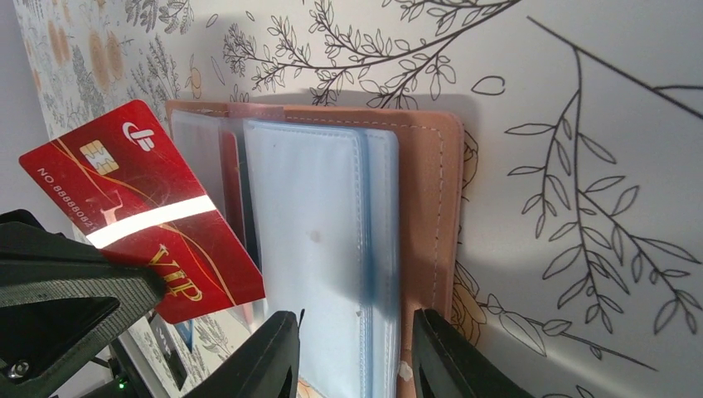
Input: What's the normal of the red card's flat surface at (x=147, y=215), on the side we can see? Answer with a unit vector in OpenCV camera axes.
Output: (0.00, 0.47, -0.88)
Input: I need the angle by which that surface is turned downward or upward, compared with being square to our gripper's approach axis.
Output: Downward by 3°
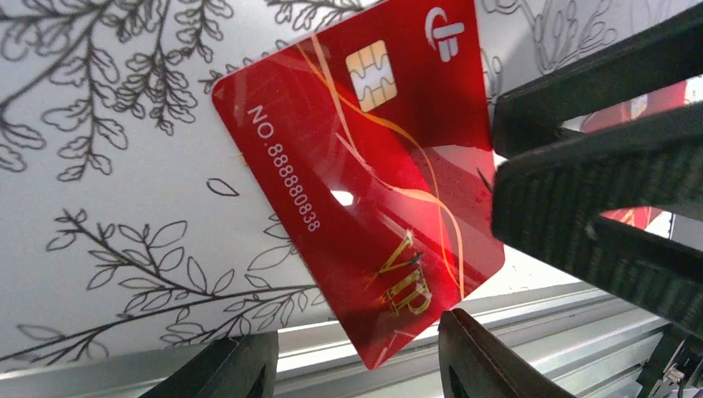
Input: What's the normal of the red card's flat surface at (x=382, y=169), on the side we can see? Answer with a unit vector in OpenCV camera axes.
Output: (0.46, 0.37, -0.81)
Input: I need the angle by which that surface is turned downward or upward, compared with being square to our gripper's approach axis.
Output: 0°
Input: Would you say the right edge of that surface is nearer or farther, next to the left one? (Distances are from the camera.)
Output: Farther
